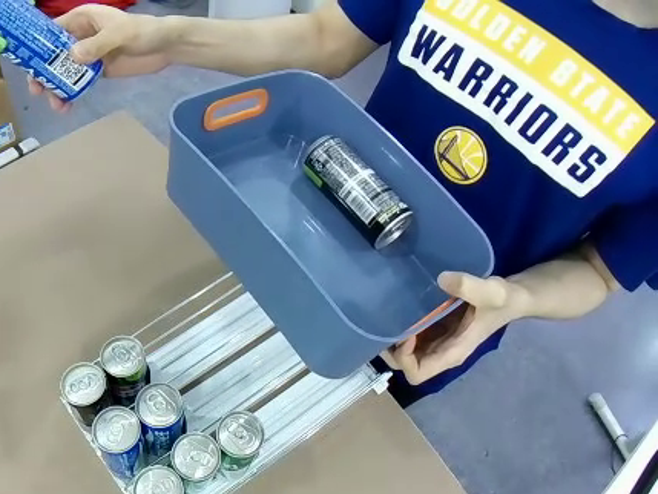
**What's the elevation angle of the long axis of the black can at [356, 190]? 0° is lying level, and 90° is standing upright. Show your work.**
Ends: lower [399, 236]; upper [311, 145]
Axis, upper to lower (right, down, forward): x=0.64, y=0.72, z=-0.28
Up: x=0.23, y=-0.57, z=-0.79
Result: 3°.

